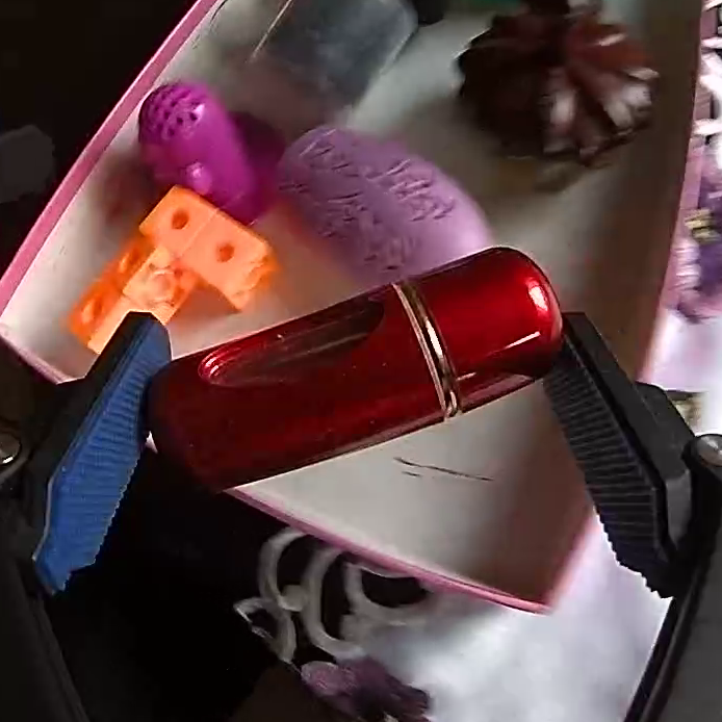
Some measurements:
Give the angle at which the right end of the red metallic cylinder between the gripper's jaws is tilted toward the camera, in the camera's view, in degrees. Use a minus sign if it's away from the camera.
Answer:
1
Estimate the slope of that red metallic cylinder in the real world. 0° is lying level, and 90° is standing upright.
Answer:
4°
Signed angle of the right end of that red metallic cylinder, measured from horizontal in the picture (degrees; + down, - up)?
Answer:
-20
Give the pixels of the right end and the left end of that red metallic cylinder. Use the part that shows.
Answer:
column 554, row 294 and column 155, row 443
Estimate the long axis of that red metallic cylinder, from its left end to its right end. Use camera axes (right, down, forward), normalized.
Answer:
[0.93, -0.36, 0.00]
